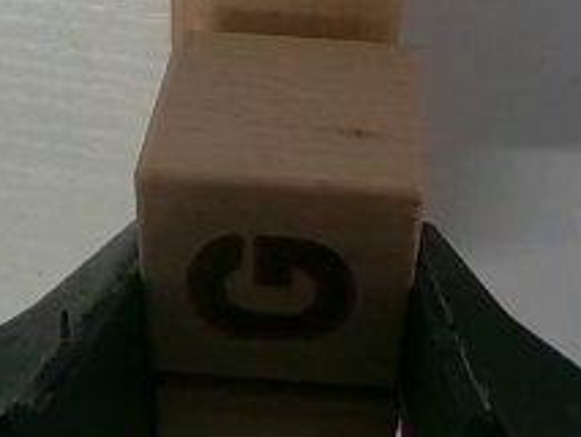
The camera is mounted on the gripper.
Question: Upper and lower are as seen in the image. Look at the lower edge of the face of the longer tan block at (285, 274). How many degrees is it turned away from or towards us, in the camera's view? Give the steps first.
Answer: Normal (right, down, forward): x=-0.07, y=0.61, z=-0.79
Result: away by 41°

